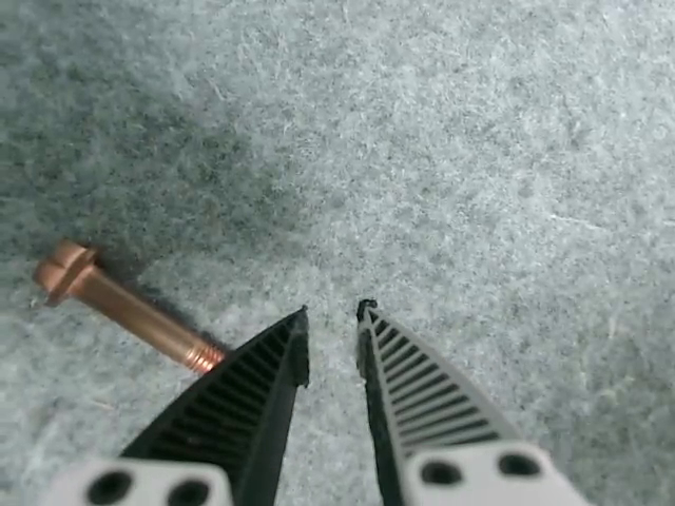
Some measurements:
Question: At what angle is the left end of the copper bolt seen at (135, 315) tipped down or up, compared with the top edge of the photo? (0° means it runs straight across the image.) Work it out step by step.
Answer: Ends: left (44, 257); right (217, 367)
Result: 32 degrees up

